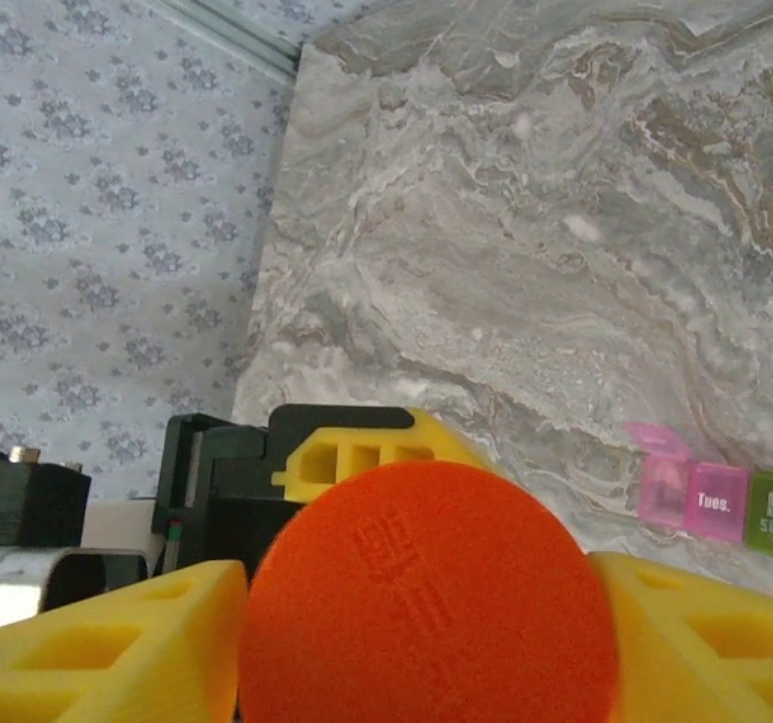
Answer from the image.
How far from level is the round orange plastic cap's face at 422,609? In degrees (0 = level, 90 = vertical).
44°
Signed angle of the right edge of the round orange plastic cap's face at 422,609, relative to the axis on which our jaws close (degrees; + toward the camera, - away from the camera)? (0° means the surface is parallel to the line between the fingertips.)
0
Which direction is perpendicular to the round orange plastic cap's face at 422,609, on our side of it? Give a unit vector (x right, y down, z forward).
(-0.04, -0.28, -0.96)
